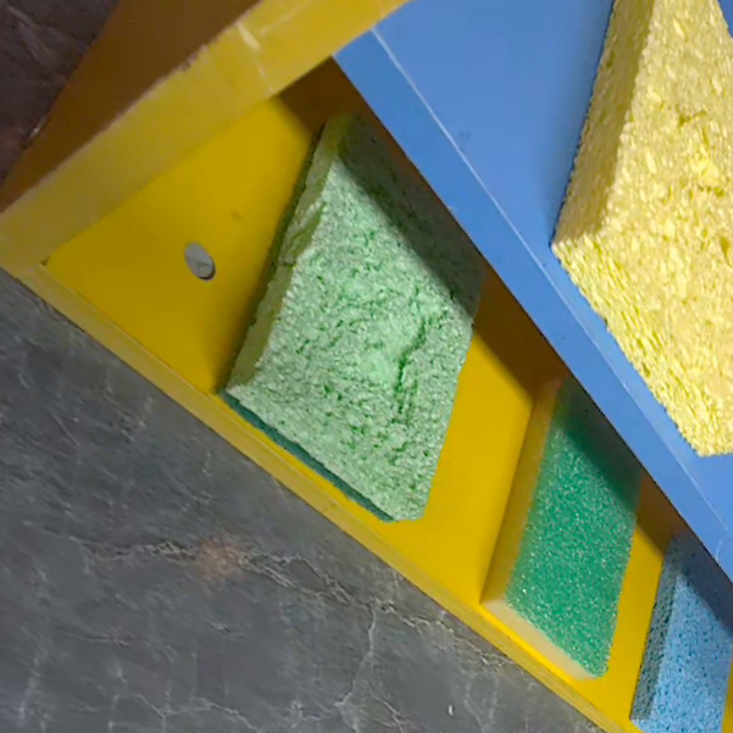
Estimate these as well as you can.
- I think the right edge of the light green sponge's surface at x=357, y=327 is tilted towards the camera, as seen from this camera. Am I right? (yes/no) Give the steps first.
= Normal (right, down, forward): [0.63, -0.27, -0.73]
Result: no
